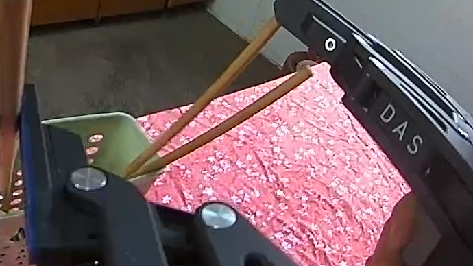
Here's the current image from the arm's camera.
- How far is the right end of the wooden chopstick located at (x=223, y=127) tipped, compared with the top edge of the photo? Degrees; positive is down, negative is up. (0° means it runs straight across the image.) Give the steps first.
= Ends: right (x=310, y=69); left (x=131, y=178)
Result: -31
